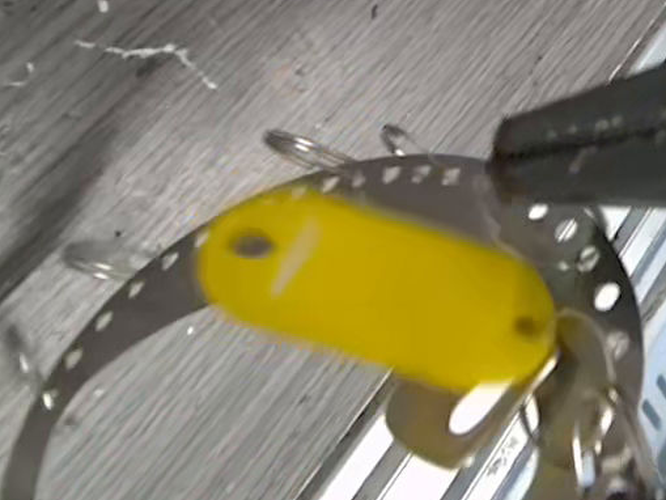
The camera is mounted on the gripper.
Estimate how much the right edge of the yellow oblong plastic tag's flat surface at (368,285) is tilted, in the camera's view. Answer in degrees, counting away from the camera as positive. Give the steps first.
Normal (right, down, forward): x=-0.04, y=-0.23, z=-0.97
Result: 0
